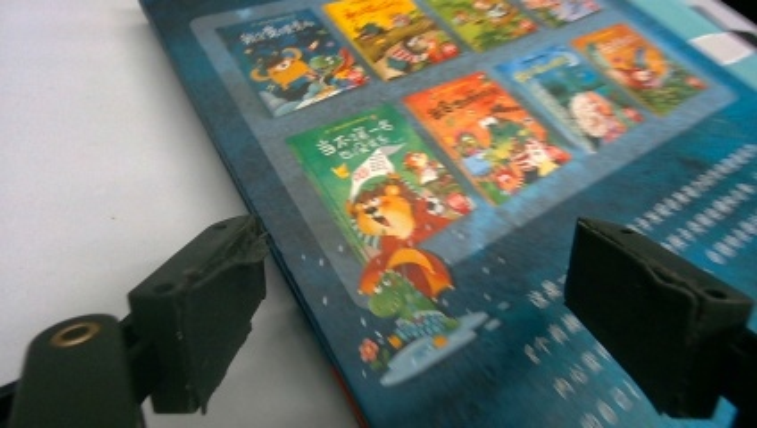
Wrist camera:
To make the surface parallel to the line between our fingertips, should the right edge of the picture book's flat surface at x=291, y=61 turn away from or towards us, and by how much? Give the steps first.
Normal (right, down, forward): [0.14, -0.51, -0.85]
Line between the fingertips: [1.00, 0.00, 0.00]
Result: Turn it towards us by 8 degrees.
